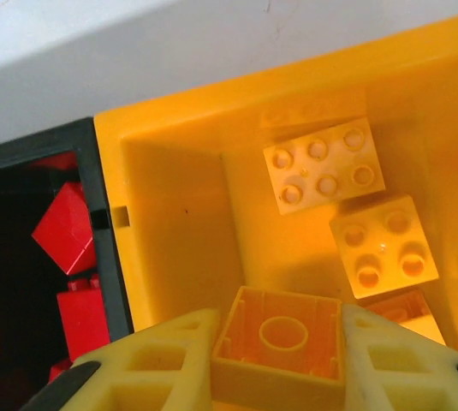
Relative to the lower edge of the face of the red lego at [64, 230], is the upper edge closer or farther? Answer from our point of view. Closer
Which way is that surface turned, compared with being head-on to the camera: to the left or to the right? Left
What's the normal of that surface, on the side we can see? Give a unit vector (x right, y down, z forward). [-0.38, 0.09, -0.92]
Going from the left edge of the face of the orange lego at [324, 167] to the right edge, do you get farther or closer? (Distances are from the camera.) Closer
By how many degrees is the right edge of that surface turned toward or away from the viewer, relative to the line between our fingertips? 16° toward
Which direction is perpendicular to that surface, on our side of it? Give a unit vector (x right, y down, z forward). [-0.41, 0.08, -0.91]
